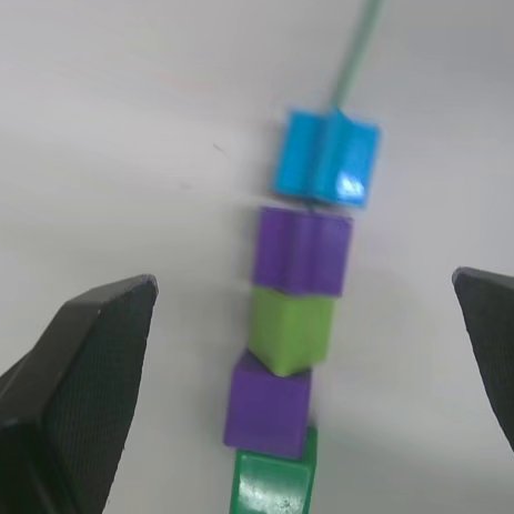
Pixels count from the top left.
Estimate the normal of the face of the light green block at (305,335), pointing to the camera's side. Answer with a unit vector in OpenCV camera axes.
[0.55, 0.24, -0.80]

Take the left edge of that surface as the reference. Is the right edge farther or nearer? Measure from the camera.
Farther

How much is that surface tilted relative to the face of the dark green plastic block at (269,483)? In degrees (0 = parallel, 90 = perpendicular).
44°

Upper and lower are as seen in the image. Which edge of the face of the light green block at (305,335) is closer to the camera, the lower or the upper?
The upper edge

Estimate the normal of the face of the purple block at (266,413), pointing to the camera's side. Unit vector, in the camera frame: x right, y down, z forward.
[-0.12, 0.07, -0.99]

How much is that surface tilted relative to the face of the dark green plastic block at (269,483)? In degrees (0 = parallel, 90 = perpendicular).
2°

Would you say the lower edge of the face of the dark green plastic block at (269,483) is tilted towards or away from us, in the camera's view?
Away

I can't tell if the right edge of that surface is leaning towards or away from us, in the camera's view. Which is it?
Towards

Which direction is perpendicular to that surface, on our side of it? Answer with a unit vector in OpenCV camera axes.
[-0.15, 0.09, -0.98]

